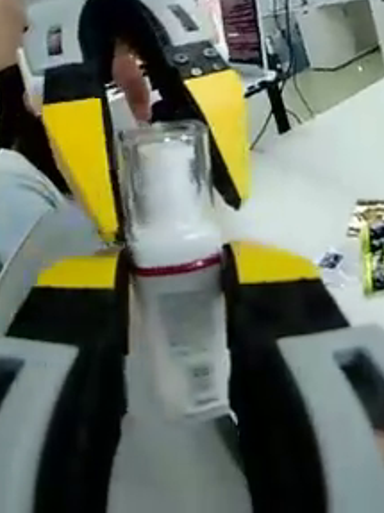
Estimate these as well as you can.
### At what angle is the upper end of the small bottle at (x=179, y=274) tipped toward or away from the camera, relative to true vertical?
Away by 8 deg

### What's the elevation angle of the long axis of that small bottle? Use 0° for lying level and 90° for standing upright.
73 deg

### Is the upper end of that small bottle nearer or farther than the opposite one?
Nearer

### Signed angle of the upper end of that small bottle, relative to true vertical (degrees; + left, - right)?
-16

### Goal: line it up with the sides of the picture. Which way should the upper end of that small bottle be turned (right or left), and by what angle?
Turn it right by 7 deg

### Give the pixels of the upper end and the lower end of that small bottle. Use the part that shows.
(x=161, y=124) and (x=199, y=419)

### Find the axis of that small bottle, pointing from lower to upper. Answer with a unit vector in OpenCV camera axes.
[-0.10, -0.91, -0.41]

